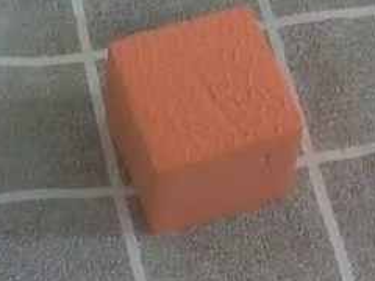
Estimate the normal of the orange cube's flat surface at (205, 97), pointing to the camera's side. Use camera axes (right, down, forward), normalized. (0.07, -0.43, -0.90)
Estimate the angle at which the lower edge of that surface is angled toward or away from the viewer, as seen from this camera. 28° toward
